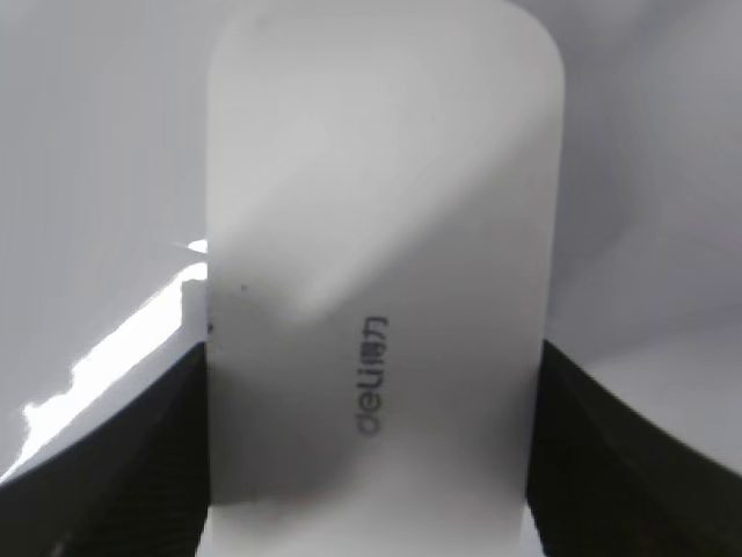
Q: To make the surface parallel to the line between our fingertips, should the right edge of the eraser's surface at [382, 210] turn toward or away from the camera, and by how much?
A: 0°
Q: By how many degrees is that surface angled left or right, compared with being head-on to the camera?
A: 2° right
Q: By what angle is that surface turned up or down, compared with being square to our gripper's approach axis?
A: 18° up
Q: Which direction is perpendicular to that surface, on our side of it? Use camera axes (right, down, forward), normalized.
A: [0.02, 0.15, -0.99]
